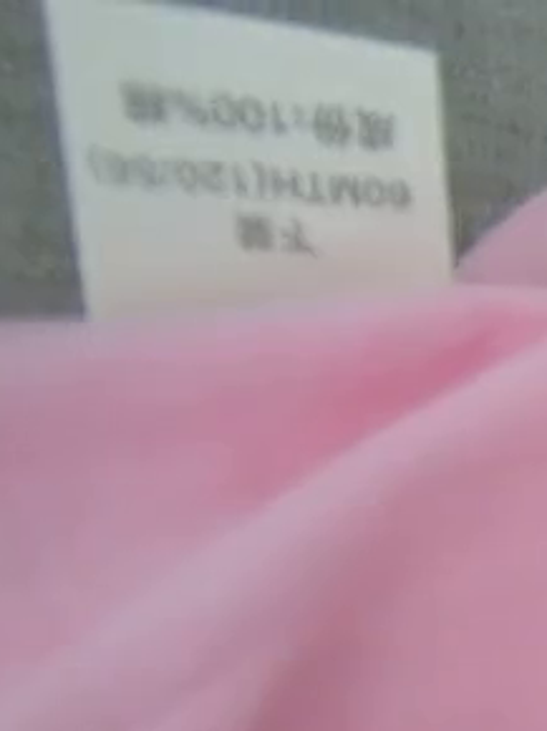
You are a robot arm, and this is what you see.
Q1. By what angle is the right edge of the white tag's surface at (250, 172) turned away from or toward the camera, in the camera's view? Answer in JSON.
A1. {"direction": "away", "degrees": 5}

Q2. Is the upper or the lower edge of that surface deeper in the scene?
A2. Upper.

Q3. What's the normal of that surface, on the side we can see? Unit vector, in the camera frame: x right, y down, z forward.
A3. (0.05, -0.42, -0.91)

